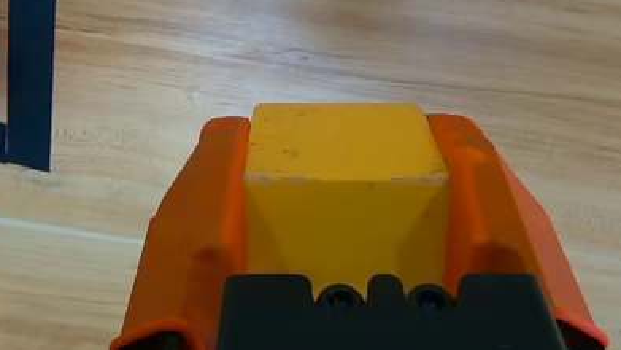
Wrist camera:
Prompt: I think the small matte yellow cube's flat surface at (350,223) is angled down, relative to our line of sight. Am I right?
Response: Yes.

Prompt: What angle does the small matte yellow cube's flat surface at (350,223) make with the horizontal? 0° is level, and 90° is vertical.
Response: 3 degrees.

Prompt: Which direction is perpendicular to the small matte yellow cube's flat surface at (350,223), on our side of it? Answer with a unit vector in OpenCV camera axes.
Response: x=-0.02, y=0.47, z=-0.88

